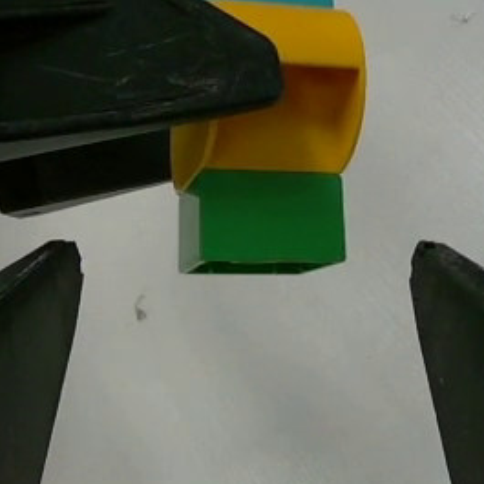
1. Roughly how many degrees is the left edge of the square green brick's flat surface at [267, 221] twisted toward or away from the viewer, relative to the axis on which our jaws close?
toward the viewer by 9 degrees
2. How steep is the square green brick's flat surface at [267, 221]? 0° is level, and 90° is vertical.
40 degrees
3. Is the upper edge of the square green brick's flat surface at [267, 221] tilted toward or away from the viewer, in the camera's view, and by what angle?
0 degrees
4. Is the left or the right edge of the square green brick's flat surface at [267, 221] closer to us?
the left edge
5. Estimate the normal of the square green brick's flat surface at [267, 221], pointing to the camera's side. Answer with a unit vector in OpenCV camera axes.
[0.13, 0.03, -0.99]
